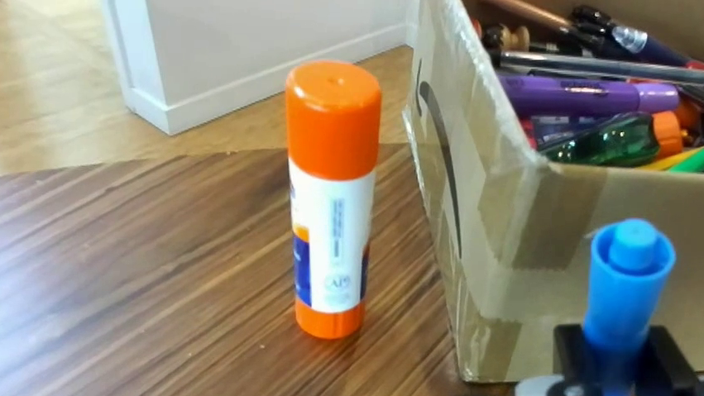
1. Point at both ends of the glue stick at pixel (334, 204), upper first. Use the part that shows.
(342, 63) and (326, 338)
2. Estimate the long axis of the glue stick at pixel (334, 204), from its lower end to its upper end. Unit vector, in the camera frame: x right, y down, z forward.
x=0.08, y=-0.78, z=-0.63
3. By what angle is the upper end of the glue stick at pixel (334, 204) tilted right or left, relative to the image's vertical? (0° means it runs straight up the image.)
3 deg right
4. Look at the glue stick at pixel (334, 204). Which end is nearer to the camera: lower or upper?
the upper end
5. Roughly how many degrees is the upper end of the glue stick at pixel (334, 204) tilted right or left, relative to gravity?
1 deg right
